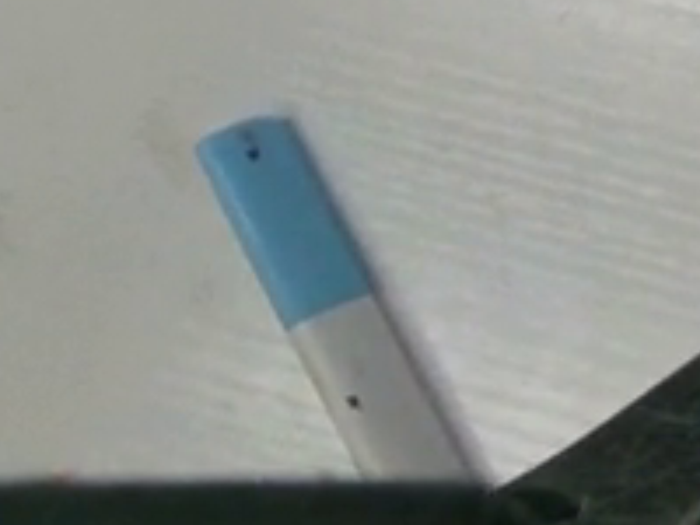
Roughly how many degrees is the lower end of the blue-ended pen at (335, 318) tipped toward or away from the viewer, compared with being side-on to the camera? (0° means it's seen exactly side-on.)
1° toward

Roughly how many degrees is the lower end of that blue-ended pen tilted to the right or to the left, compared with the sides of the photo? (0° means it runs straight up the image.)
27° right

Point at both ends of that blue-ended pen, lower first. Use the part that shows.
(434, 508) and (235, 124)

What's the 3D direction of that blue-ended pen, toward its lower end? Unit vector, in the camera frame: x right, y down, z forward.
x=0.44, y=0.90, z=-0.04

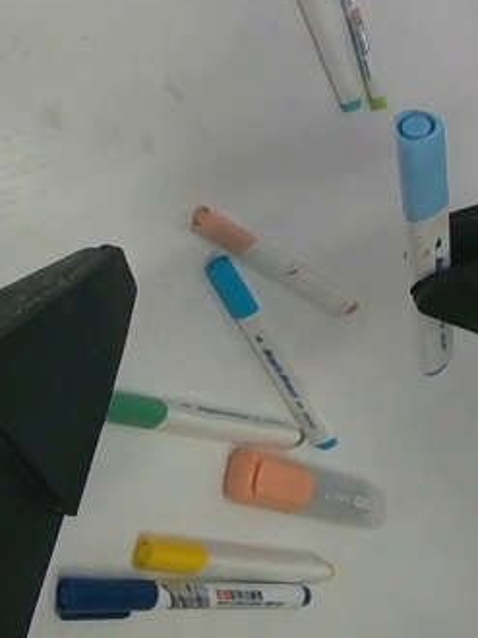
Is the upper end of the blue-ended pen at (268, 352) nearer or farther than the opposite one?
nearer

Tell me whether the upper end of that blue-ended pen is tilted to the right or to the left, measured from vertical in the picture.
left

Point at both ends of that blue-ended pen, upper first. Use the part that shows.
(211, 257) and (326, 450)

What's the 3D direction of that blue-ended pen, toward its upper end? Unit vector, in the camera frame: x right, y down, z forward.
x=-0.46, y=-0.75, z=-0.47

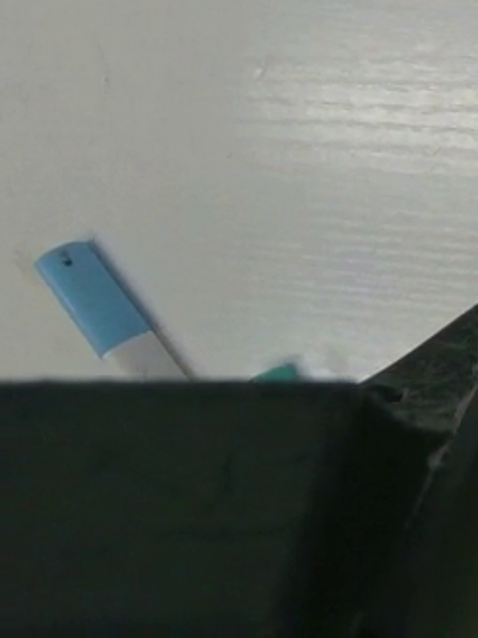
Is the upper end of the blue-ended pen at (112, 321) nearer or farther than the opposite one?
farther

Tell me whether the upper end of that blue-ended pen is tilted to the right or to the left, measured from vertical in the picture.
left

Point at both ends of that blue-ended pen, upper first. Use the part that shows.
(54, 249) and (169, 390)

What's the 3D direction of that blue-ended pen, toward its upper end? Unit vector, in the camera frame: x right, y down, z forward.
x=-0.60, y=-0.78, z=0.17

